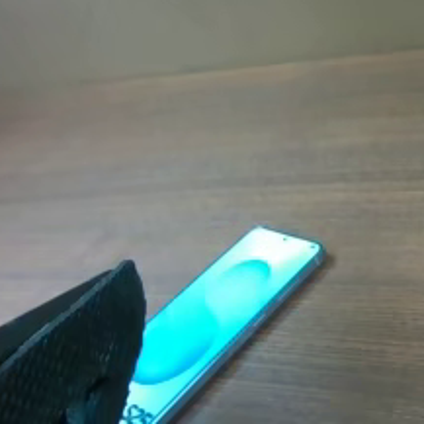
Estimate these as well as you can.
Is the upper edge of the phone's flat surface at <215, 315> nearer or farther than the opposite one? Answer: Farther
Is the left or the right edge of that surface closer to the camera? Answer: Right
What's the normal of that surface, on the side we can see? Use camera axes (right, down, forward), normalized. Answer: [-0.38, -0.79, -0.48]
